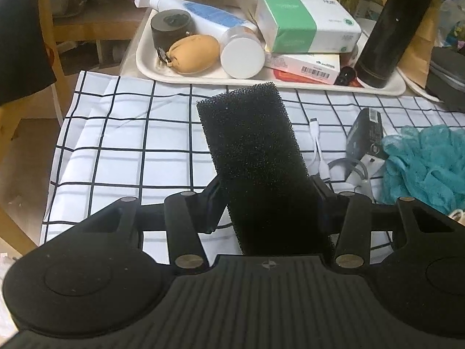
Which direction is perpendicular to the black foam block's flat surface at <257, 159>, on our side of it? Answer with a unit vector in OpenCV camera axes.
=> [-0.10, -0.06, -0.99]
